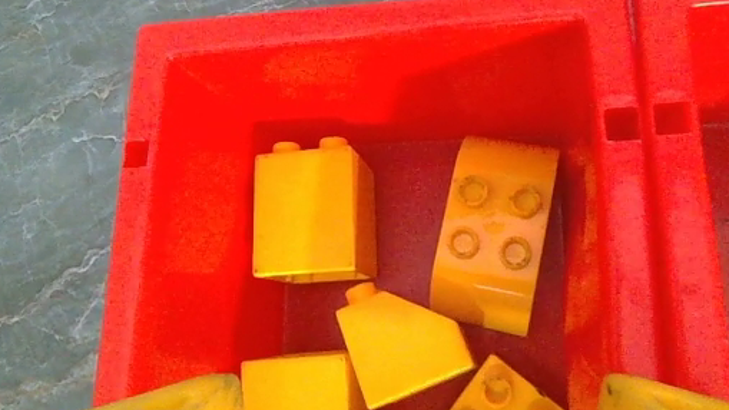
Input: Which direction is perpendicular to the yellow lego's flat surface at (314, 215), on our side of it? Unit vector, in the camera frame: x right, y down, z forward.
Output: x=-0.16, y=-0.23, z=-0.96
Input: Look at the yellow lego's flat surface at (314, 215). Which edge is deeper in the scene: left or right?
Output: left
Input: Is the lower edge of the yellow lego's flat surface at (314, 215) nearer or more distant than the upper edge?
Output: nearer
